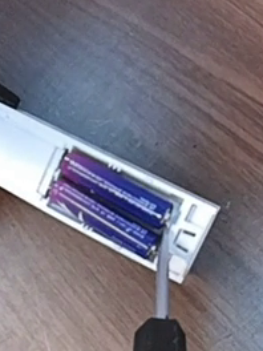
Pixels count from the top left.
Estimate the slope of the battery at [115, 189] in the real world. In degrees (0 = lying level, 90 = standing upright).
4°
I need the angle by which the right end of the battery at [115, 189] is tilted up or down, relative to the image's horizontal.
30° down
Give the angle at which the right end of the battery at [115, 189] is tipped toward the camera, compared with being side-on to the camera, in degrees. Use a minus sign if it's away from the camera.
17
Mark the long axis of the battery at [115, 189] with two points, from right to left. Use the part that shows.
[167, 220] and [63, 159]
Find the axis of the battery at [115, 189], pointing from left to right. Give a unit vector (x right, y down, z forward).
(0.84, 0.47, -0.27)
